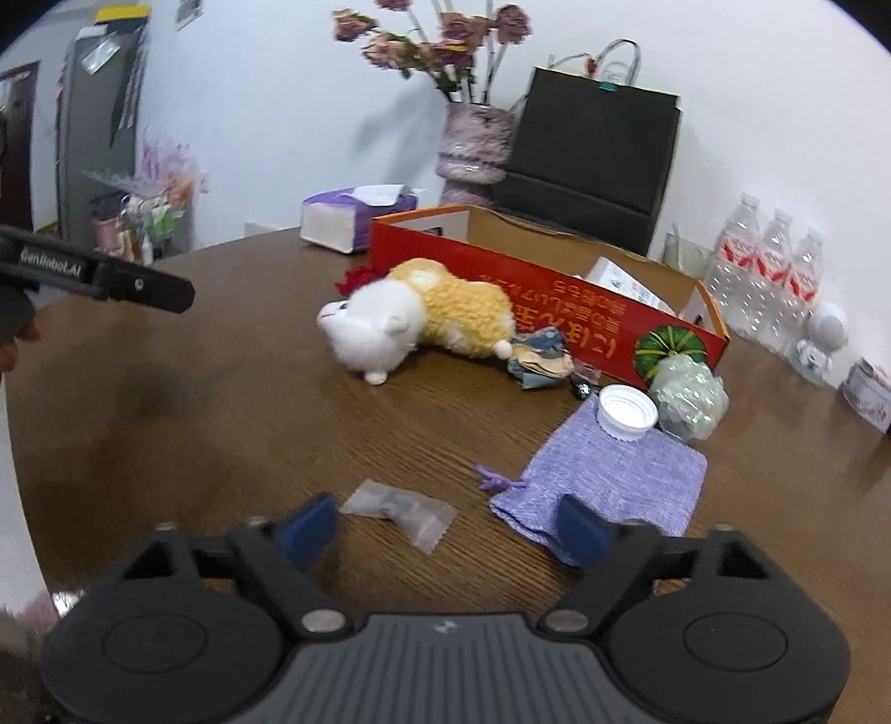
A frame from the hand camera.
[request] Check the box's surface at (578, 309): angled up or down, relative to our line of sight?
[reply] Down
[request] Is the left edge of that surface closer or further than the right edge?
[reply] Further
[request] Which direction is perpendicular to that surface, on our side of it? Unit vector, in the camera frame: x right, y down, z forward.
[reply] (-0.46, 0.43, -0.78)
